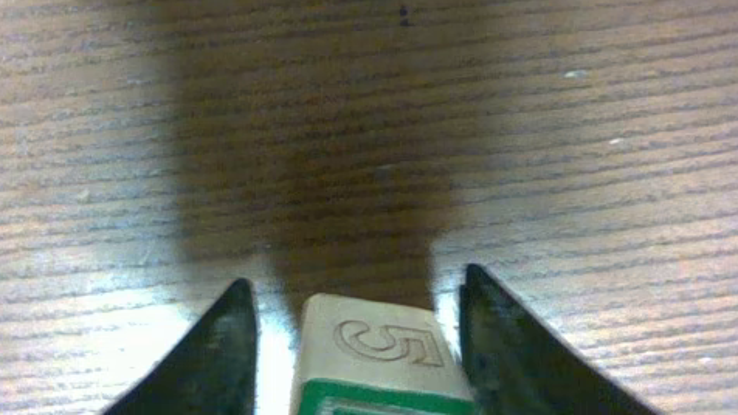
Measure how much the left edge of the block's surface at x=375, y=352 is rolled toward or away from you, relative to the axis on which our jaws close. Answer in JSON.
{"direction": "toward", "degrees": 8}
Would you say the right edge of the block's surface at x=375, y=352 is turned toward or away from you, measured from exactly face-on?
away
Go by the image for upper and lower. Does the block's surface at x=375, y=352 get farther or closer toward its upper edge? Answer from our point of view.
farther
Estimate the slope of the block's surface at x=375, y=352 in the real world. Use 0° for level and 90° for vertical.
89 degrees
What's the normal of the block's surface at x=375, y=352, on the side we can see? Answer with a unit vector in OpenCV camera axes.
[0.15, -0.95, -0.26]
